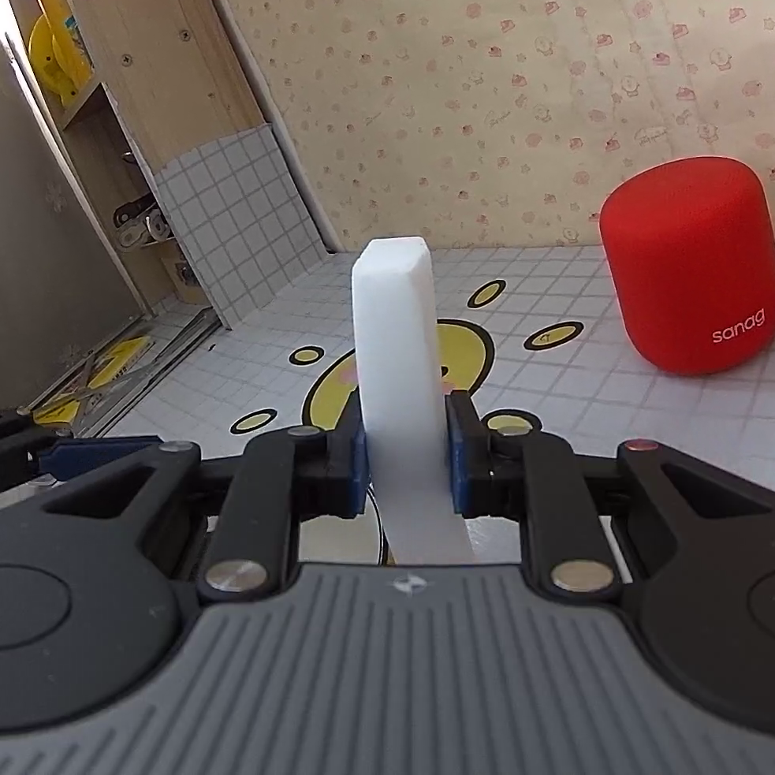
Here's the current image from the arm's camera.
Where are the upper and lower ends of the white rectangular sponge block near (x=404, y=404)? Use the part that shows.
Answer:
(x=384, y=238) and (x=425, y=570)
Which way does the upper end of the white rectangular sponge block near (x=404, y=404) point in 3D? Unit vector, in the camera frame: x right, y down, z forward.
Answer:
x=-0.12, y=-0.96, z=-0.24
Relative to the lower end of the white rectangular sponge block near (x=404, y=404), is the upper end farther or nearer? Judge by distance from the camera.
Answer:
Nearer
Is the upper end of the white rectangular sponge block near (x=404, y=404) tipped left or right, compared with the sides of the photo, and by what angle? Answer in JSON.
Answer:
{"direction": "left", "degrees": 7}
